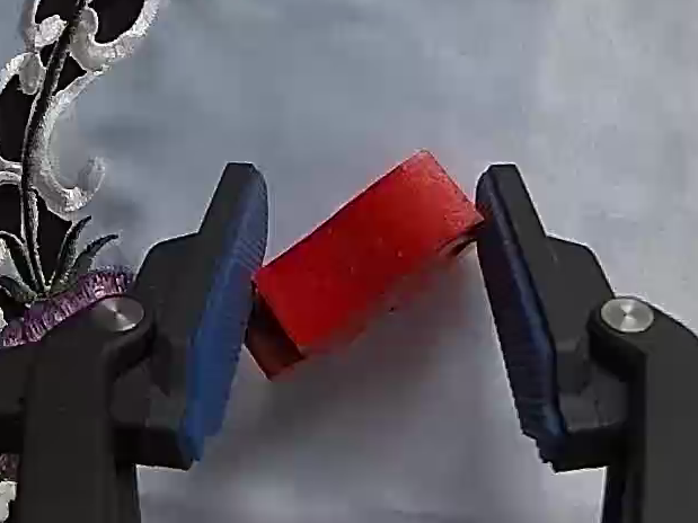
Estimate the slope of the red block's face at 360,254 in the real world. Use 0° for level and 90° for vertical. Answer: 9°
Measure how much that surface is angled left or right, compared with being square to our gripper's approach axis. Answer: Left by 5°
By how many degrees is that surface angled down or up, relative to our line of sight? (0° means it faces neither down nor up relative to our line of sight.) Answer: 0°
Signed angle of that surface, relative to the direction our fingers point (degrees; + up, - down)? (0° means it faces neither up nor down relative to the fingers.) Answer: 36
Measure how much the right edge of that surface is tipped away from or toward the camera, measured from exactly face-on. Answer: Toward by 5°
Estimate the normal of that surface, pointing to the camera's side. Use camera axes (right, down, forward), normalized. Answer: [-0.09, 0.02, -1.00]
